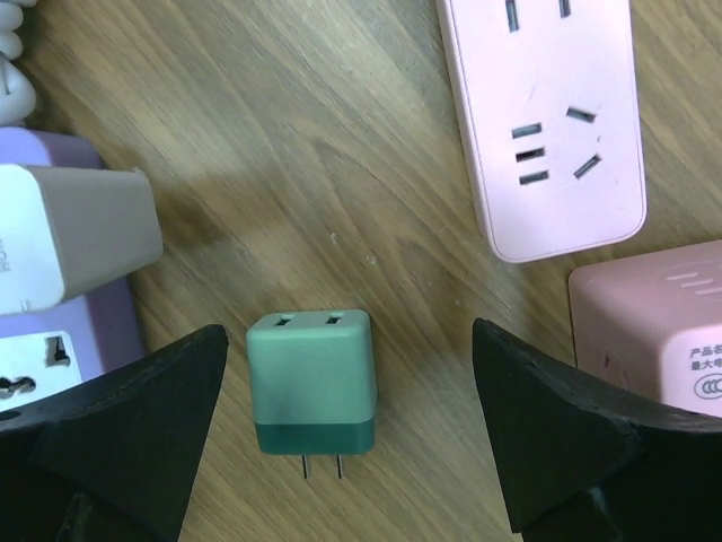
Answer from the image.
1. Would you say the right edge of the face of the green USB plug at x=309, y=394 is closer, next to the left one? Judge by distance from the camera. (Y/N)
Y
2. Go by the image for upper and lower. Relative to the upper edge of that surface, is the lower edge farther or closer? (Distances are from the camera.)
Farther.
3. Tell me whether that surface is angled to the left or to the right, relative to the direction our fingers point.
To the left.
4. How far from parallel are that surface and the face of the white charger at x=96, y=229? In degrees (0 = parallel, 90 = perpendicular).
84°.
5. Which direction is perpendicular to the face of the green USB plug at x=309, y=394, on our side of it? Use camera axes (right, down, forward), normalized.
(-0.12, 0.17, -0.98)
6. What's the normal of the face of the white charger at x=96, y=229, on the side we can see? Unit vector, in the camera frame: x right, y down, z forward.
(0.99, -0.12, -0.04)
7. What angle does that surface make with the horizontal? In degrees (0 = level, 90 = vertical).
85°.
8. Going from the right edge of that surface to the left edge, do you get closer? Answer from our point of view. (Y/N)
Y
